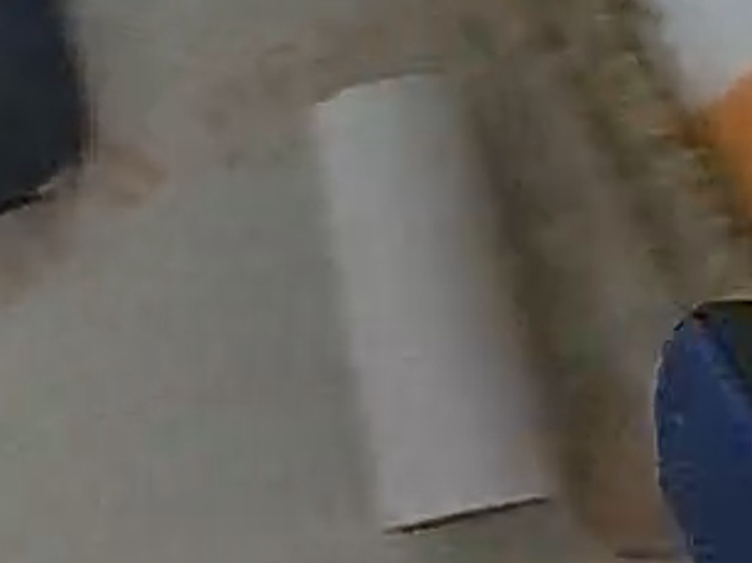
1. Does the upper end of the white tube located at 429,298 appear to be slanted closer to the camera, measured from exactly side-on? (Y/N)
N
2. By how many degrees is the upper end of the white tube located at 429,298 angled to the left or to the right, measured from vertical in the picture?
left by 11°
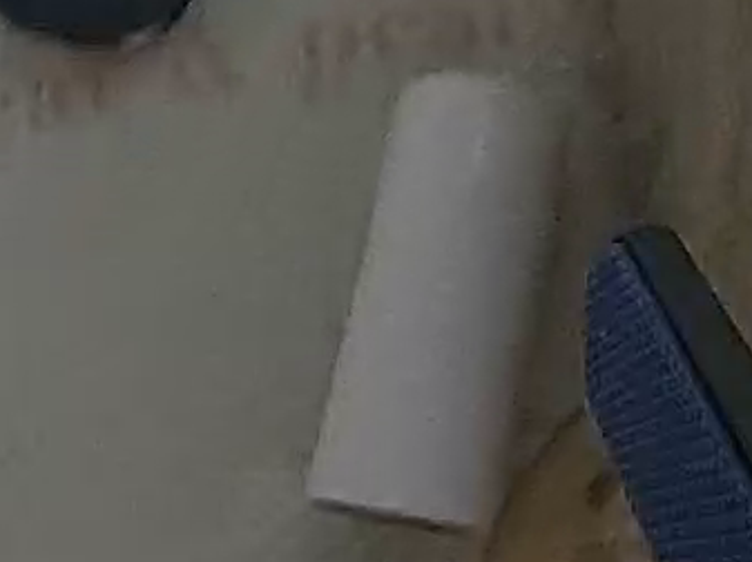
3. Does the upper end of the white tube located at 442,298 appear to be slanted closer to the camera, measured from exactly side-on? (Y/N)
N
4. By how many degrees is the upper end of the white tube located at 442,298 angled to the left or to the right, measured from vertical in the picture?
right by 10°
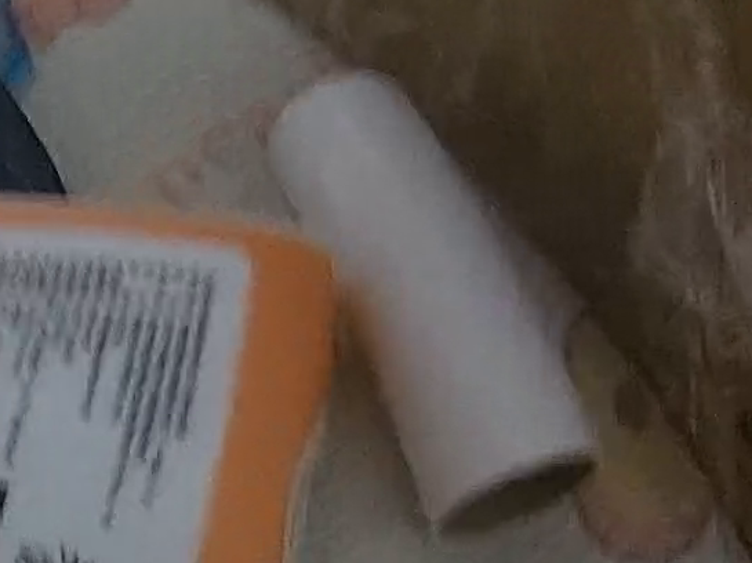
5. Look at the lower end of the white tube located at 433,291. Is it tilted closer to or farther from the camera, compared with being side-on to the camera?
closer
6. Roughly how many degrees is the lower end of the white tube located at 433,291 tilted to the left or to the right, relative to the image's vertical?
right by 26°
